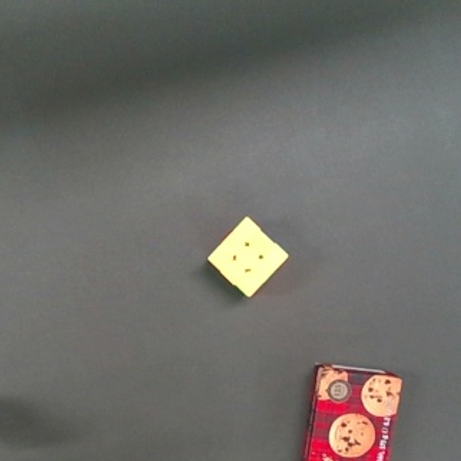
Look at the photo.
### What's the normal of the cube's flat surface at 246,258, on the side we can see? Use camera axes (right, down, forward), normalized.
[0.04, -0.08, -1.00]

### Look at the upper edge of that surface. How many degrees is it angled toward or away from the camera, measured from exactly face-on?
away by 2 deg

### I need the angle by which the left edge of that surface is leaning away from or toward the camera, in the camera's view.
toward by 4 deg

